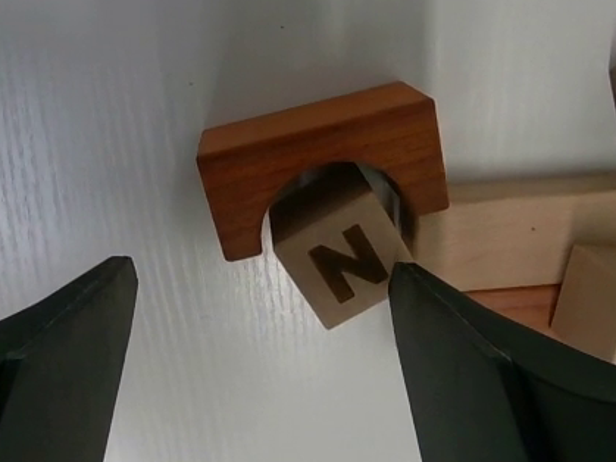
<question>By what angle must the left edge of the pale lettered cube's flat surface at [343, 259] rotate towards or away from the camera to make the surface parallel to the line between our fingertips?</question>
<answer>turn it 3° away from the camera</answer>
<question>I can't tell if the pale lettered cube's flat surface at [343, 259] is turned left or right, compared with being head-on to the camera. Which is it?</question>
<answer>right</answer>
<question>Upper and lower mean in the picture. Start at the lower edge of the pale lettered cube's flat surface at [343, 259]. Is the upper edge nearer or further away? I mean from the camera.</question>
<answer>nearer</answer>
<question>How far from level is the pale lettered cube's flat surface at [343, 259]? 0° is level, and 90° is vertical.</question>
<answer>0°</answer>
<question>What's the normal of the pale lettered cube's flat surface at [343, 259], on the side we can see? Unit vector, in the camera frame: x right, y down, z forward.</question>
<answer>[0.12, 0.39, -0.91]</answer>
